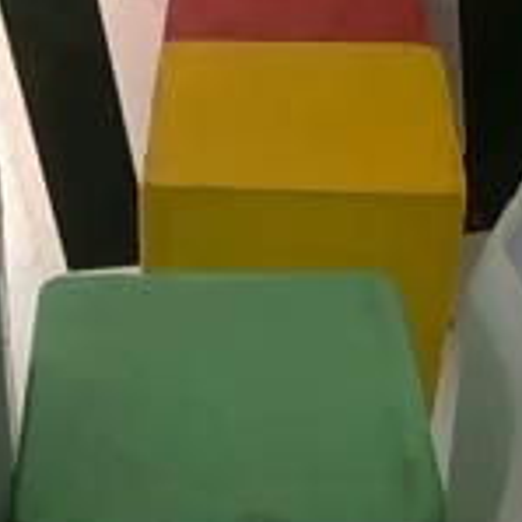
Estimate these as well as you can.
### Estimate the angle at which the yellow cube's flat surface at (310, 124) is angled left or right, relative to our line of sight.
0 degrees

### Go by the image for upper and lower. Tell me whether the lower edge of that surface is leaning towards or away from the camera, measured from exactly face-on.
towards

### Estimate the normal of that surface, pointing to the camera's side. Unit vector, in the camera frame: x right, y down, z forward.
(-0.01, -0.79, -0.62)

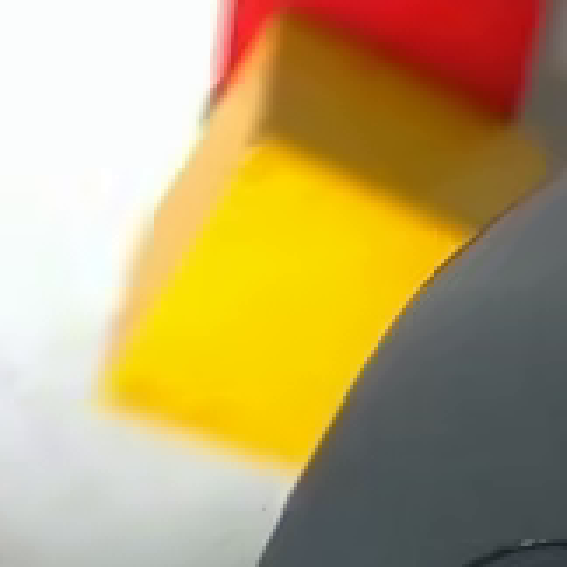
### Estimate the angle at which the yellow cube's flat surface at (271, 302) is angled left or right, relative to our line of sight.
left by 5 degrees

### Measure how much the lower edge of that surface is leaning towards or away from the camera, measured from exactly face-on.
away by 32 degrees

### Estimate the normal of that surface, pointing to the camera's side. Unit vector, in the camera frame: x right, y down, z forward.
(-0.07, 0.51, -0.86)

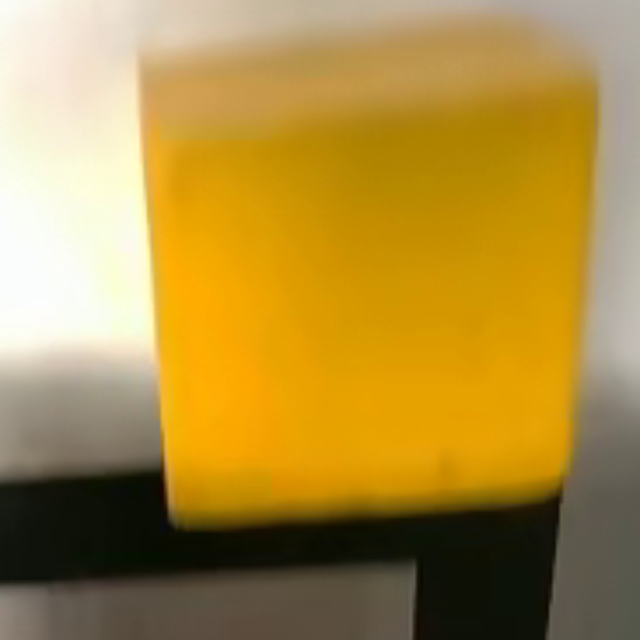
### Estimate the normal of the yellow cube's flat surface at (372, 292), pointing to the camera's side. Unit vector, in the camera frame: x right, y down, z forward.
(0.13, 0.35, -0.93)

